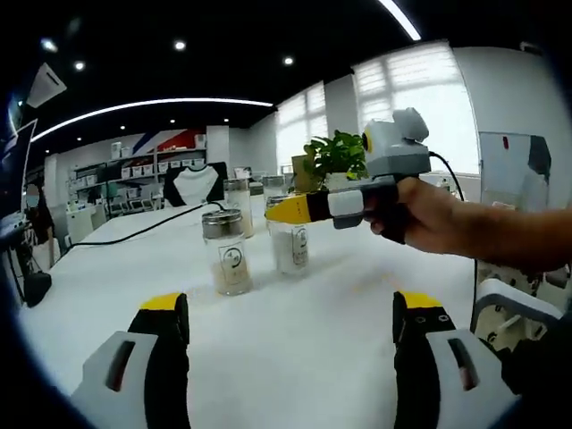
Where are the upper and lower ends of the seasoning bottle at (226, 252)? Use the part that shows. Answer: (220, 210) and (234, 294)
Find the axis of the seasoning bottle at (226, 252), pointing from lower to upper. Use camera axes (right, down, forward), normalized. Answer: (-0.07, -0.99, -0.13)
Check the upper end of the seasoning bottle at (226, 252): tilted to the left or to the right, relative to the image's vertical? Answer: To the left.
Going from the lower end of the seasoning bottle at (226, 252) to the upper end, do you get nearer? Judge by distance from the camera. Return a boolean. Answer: True
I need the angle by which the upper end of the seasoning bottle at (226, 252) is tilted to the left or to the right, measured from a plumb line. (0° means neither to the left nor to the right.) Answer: To the right by 1°.
